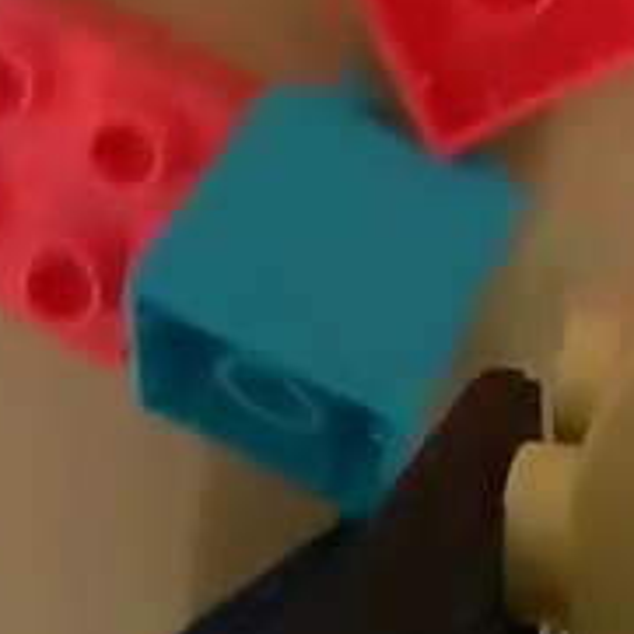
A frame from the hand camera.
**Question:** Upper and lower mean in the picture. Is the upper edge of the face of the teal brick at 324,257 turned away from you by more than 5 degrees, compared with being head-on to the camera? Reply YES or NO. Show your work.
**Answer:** Normal (right, down, forward): (0.03, -0.31, -0.95)
Result: YES

